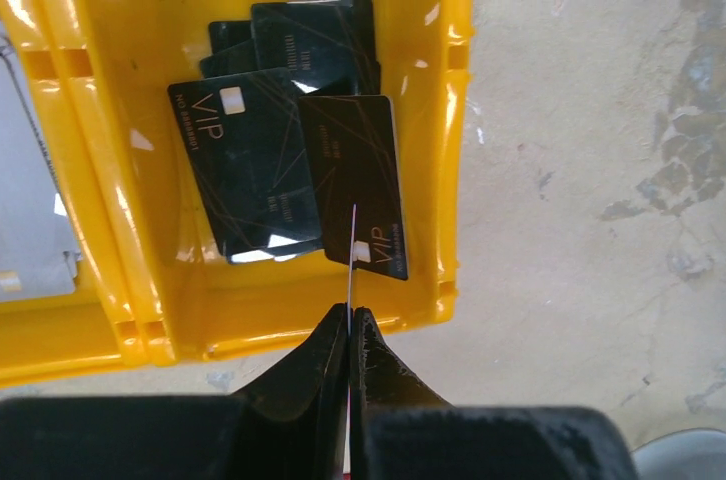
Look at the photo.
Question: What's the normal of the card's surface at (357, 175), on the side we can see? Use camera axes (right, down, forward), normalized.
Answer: (-0.59, 0.41, -0.70)

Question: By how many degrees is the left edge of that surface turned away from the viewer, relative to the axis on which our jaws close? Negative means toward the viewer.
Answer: 35

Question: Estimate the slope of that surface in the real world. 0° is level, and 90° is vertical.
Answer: 48 degrees

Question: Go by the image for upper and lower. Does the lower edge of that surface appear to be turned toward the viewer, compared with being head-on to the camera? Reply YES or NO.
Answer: NO

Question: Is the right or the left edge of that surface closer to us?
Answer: right

